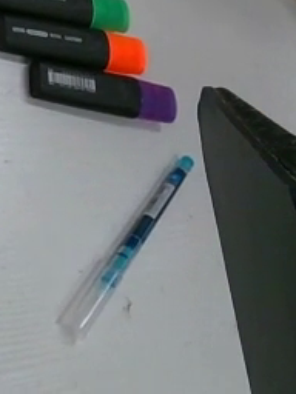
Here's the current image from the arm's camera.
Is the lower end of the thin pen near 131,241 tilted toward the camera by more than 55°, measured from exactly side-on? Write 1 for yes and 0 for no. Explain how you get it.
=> Ends: lower 69,333; upper 188,155
Axis, upper to lower (right, down, forward): [-0.46, 0.65, -0.61]
Result: 0
